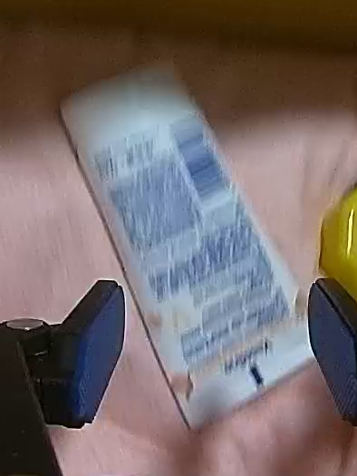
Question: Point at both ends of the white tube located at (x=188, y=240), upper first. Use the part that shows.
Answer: (x=124, y=75) and (x=254, y=404)

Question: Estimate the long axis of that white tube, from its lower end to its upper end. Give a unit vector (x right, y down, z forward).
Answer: x=-0.36, y=-0.91, z=-0.20

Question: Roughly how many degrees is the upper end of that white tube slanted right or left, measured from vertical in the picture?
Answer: Left by 22°

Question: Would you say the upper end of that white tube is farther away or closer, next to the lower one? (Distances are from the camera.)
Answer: Closer

